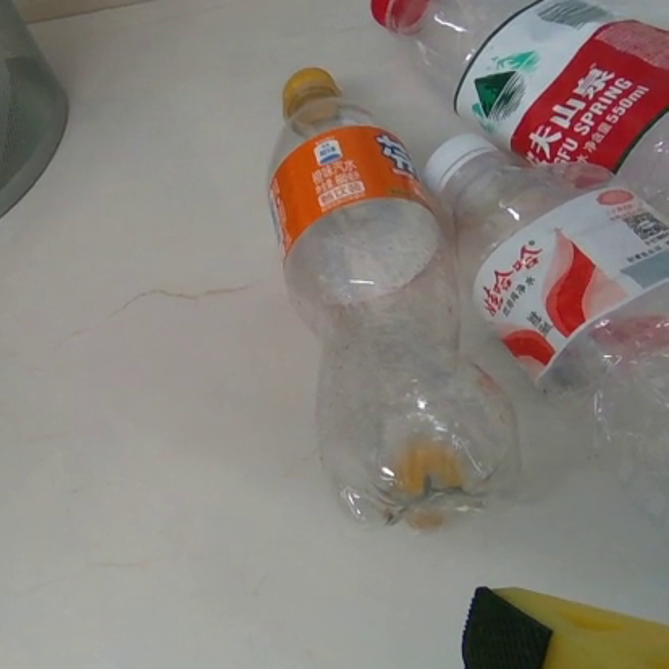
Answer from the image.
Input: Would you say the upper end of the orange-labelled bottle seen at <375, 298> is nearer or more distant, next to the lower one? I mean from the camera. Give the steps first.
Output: Ends: upper <305, 69>; lower <443, 524>
Axis, lower to upper (right, down, forward): x=-0.21, y=-0.84, z=0.50
Result: More distant
